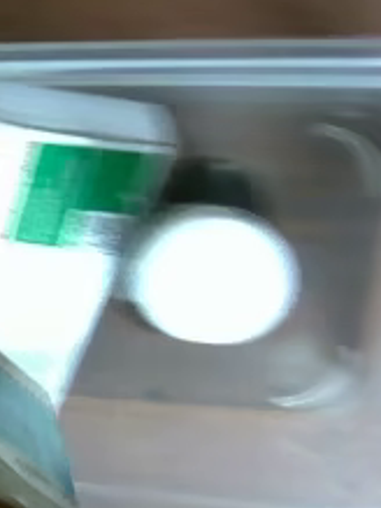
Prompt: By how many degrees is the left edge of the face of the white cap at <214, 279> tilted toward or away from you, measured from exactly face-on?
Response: Toward by 2°

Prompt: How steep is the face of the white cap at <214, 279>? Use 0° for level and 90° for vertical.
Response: 6°

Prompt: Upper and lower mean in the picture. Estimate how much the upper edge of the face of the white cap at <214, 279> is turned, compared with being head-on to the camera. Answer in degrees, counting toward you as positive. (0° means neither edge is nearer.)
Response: 7

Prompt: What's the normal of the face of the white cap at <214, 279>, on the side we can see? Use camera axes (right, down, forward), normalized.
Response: [0.01, 0.09, -1.00]

